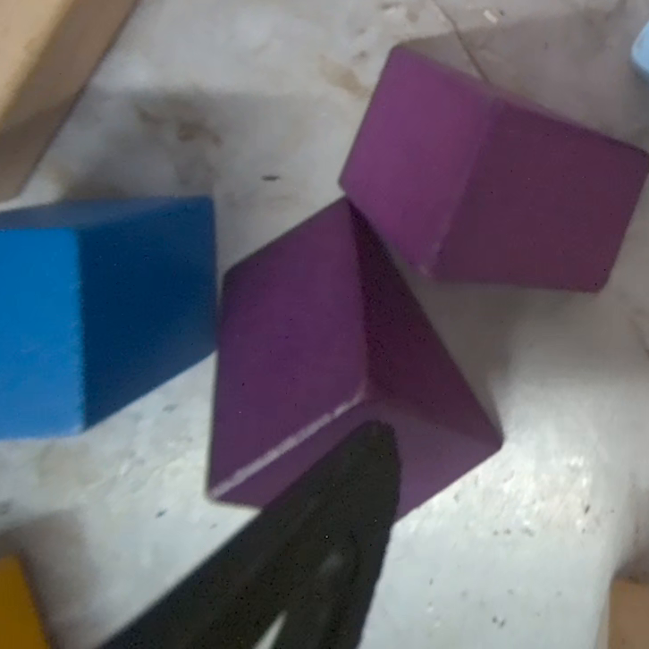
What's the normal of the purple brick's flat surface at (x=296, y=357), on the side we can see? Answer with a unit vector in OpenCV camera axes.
(-0.67, -0.30, -0.67)
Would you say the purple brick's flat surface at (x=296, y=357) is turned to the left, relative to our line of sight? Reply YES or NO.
YES
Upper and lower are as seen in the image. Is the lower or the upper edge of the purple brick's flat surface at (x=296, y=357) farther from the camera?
Upper
